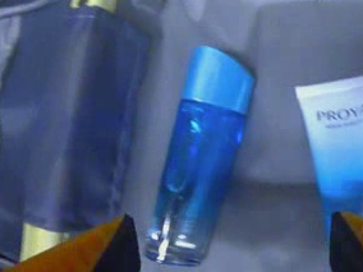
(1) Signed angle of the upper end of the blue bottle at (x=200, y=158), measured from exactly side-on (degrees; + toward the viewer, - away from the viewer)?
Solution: 3
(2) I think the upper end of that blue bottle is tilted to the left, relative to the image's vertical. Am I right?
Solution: no
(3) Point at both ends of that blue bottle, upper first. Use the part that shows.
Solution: (x=231, y=51) and (x=169, y=264)
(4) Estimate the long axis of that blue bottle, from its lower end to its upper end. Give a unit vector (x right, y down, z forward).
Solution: [0.26, -0.97, 0.01]
